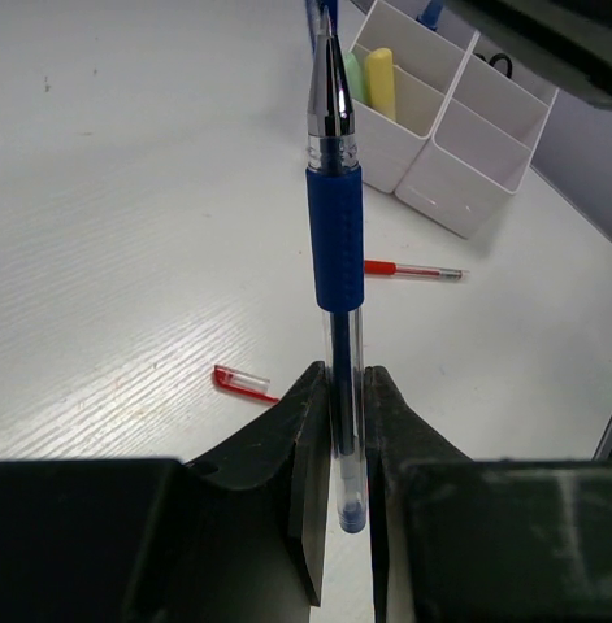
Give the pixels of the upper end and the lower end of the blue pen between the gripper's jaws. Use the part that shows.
(325, 8) and (353, 532)
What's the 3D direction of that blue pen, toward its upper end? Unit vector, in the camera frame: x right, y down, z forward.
x=-0.08, y=-0.83, z=-0.55
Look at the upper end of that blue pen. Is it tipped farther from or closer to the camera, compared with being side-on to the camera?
Closer.
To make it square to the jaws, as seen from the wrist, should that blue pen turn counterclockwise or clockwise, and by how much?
0°.
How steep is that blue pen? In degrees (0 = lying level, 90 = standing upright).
58°.
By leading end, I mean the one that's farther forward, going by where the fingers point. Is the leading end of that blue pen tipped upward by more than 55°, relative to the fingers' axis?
Yes.
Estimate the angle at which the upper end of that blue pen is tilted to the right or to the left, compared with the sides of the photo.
Left by 3°.
